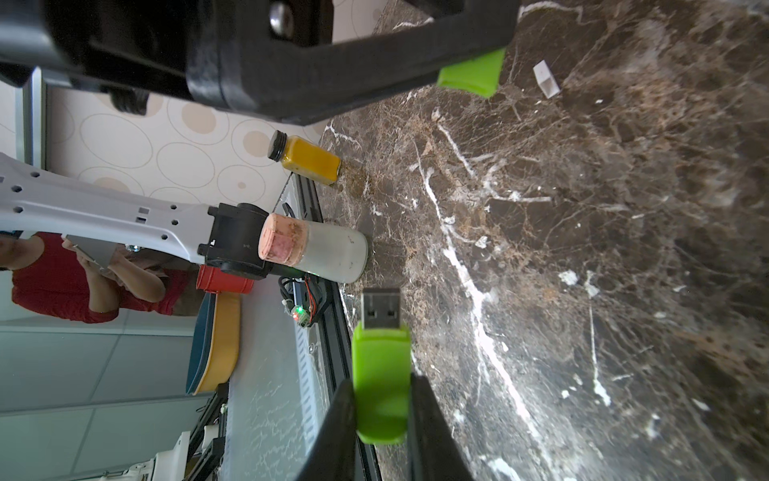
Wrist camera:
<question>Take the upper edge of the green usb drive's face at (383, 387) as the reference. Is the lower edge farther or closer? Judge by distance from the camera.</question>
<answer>Farther.</answer>
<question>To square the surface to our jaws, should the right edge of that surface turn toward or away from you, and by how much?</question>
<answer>Turn it 2 degrees toward me.</answer>
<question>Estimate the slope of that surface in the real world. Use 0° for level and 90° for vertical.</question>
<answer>59 degrees.</answer>
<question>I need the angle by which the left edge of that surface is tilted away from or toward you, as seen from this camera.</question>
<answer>2 degrees toward.</answer>
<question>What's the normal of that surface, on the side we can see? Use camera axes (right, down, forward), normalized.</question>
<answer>(0.04, 0.19, -0.98)</answer>
